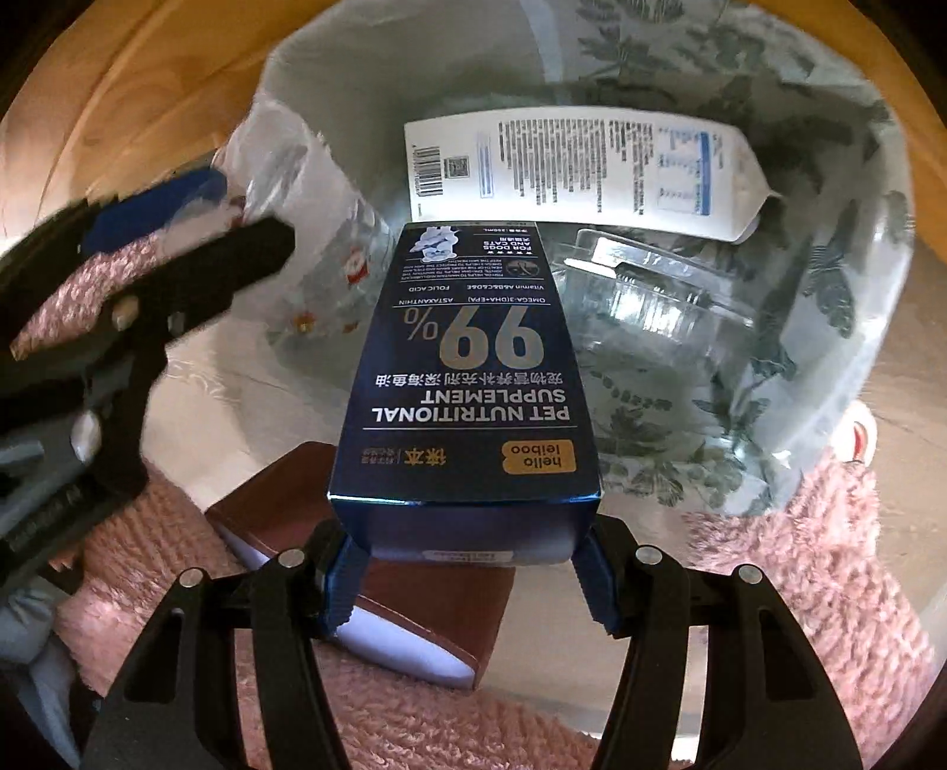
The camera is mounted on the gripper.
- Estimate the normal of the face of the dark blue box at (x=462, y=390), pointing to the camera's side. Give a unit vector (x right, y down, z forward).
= x=-0.02, y=-0.63, z=-0.78
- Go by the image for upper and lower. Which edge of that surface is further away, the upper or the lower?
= Upper
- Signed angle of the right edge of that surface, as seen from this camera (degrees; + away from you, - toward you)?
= -3
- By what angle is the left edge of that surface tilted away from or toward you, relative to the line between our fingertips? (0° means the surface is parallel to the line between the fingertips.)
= Away by 2 deg
